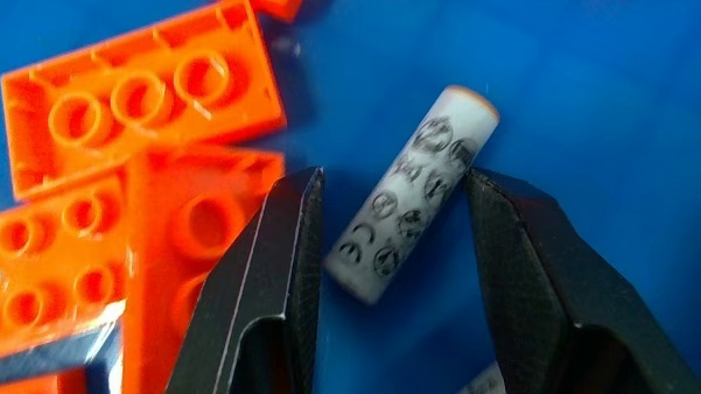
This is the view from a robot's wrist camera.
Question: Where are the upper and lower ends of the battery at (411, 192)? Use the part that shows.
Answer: (480, 95) and (343, 288)

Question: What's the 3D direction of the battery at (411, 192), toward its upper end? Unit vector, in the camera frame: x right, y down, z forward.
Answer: [0.59, -0.80, 0.11]

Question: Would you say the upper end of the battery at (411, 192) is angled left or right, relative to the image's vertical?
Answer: right

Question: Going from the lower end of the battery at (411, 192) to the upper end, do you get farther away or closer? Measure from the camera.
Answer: farther away

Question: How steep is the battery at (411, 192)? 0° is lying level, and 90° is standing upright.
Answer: 1 degree

